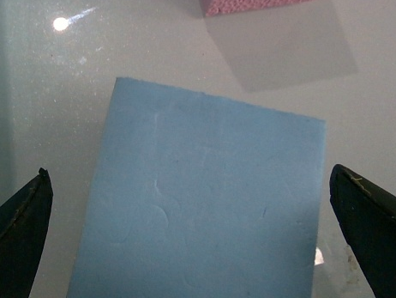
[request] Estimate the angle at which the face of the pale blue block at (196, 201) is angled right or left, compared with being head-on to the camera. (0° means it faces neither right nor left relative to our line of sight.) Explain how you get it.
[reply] Normal (right, down, forward): [0.18, -0.16, -0.97]
Result: Right by 10 degrees
